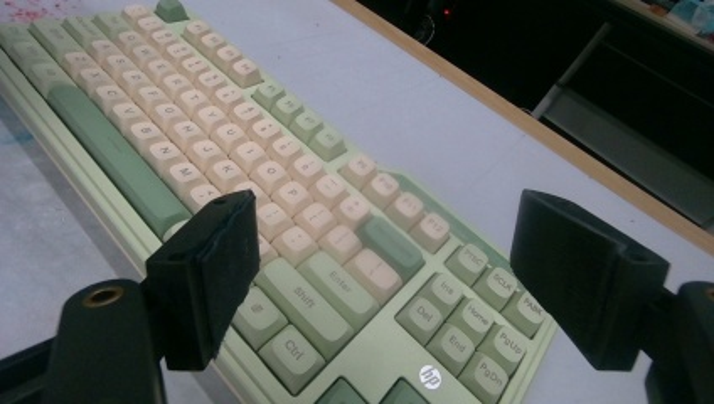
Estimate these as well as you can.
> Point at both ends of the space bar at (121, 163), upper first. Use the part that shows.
(57, 86) and (174, 228)
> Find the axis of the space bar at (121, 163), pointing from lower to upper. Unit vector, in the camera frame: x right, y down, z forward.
x=-0.70, y=-0.64, z=0.30
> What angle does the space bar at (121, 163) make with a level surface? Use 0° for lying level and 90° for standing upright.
0°
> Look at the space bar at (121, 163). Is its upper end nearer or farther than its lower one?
farther
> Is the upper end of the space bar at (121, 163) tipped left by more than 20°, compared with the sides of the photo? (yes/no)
yes
